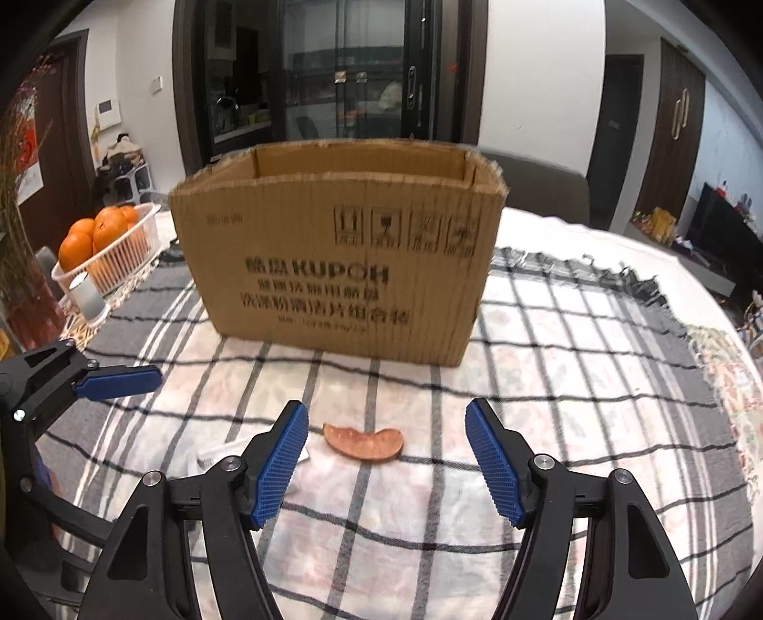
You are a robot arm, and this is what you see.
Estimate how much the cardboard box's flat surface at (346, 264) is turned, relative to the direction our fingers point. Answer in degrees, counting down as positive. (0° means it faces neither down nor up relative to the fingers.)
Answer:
30
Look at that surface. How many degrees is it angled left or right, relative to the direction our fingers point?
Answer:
10° left.
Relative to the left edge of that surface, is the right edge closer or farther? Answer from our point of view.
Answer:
Closer.
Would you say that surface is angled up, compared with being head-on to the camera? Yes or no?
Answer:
No.
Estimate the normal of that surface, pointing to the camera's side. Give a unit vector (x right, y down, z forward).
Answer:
x=-0.16, y=0.65, z=-0.74
